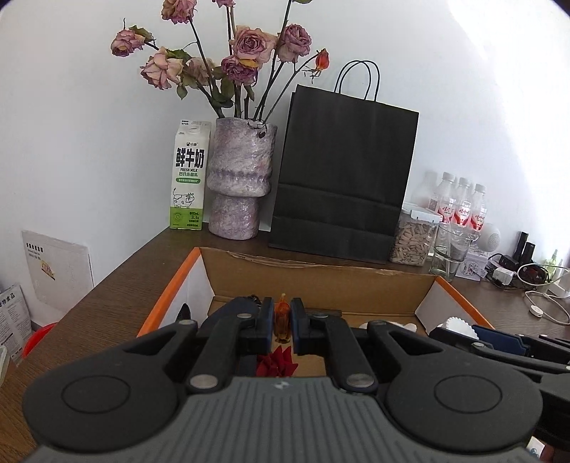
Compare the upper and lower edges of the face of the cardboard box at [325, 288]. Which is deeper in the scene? Lower
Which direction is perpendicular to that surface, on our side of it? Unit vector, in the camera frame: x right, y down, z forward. x=0.04, y=0.33, z=-0.94
